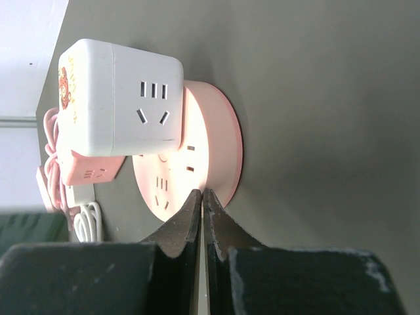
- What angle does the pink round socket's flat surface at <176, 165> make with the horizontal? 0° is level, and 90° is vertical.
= 1°.
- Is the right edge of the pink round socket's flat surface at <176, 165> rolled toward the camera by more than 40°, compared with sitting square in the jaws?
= Yep.
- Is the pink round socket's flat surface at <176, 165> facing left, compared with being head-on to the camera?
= Yep.
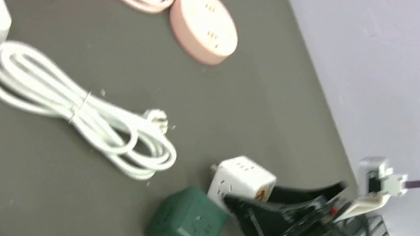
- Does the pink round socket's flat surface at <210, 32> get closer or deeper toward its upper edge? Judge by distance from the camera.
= Deeper.
